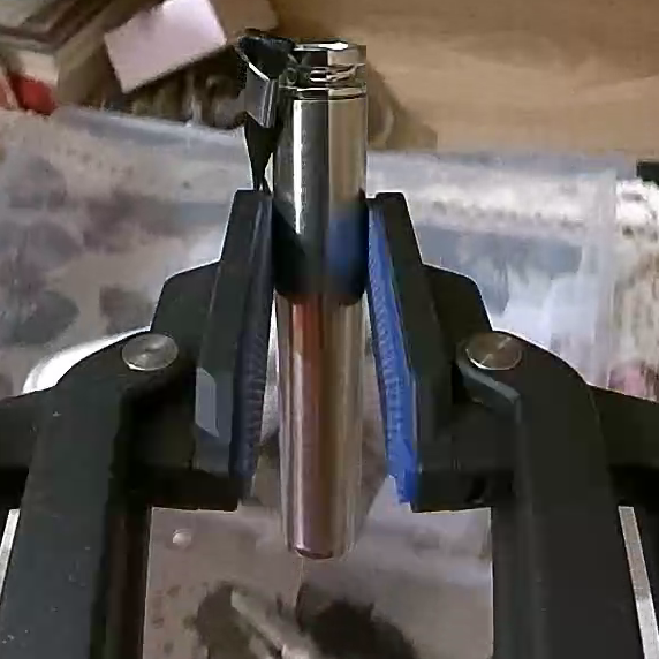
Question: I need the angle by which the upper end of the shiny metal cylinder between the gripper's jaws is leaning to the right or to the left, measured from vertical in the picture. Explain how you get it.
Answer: Ends: upper x=319, y=40; lower x=320, y=559
Result: 0°

